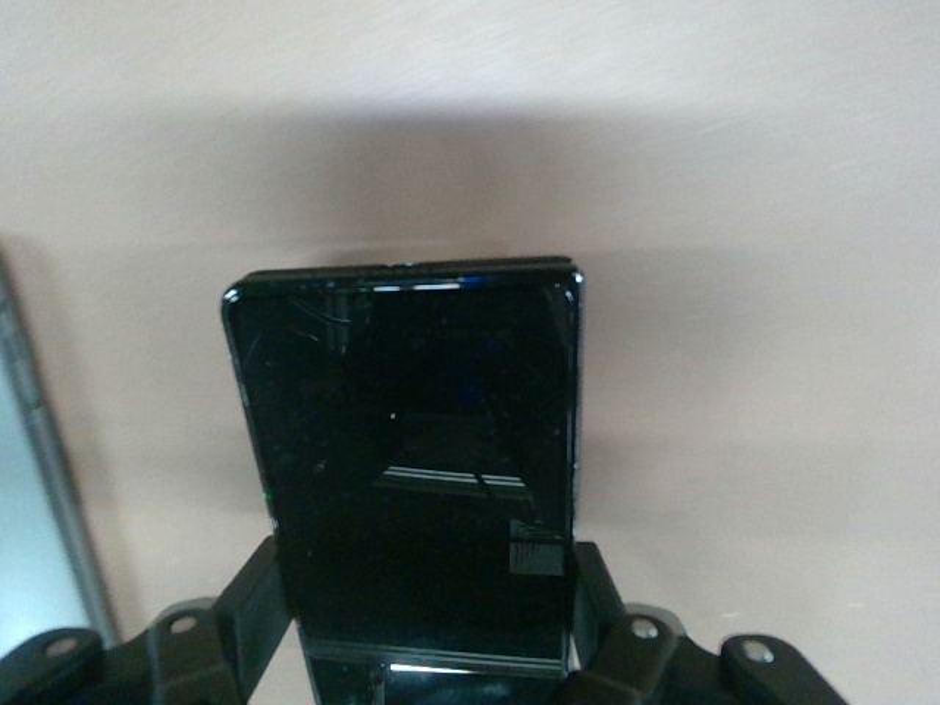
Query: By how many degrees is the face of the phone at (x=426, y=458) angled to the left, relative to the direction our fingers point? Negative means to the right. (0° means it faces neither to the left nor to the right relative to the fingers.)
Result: 3
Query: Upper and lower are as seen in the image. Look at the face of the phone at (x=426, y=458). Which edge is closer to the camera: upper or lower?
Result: the upper edge
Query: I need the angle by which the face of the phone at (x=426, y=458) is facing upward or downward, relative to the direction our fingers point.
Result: 16° downward
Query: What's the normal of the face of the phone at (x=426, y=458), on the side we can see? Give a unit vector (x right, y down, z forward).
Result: x=-0.05, y=0.38, z=-0.92
